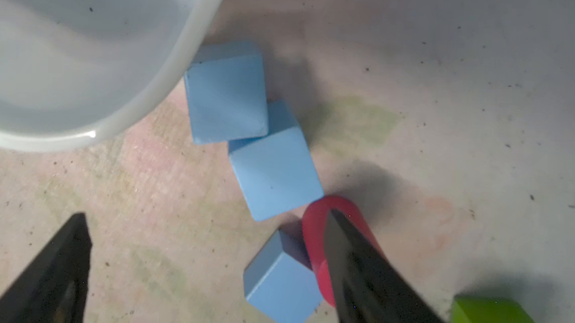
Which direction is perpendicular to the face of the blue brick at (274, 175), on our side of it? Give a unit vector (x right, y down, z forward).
x=0.17, y=0.50, z=-0.85

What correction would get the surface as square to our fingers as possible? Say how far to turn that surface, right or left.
Turn it 3 degrees right

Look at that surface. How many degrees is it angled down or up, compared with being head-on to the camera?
32 degrees down

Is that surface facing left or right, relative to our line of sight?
Right

